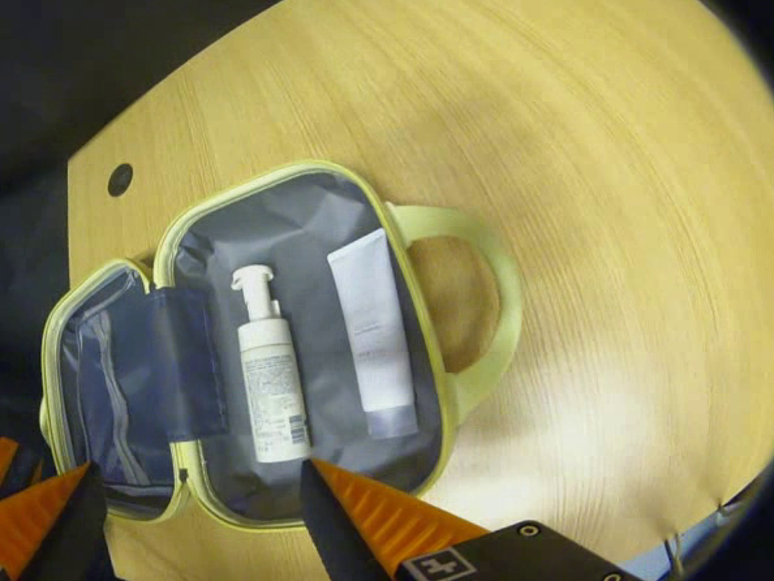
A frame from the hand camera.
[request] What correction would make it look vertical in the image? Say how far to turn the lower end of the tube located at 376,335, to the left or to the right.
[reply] Turn it left by 11 degrees.
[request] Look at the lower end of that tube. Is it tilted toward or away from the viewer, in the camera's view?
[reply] Toward.
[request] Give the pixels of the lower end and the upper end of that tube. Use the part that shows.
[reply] 391,437 and 352,235
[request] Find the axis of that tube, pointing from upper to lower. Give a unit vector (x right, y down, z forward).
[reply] [0.22, 0.94, -0.27]
